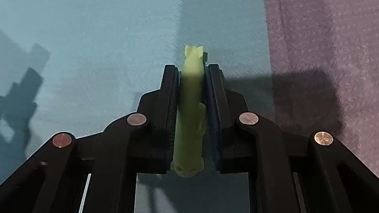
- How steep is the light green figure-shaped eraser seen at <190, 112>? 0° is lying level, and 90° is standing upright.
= 3 degrees
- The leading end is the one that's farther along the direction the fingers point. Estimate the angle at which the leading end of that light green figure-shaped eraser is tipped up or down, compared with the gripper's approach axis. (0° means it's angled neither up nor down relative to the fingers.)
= up by 45 degrees
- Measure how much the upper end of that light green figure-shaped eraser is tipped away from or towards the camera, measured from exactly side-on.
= away by 6 degrees
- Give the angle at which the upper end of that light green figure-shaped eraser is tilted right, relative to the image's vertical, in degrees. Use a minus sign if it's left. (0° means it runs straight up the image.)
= 3
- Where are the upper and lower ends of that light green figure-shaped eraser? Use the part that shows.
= <194, 46> and <187, 177>
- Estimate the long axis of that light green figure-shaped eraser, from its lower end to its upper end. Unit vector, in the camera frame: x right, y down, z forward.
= (0.05, -0.99, 0.13)
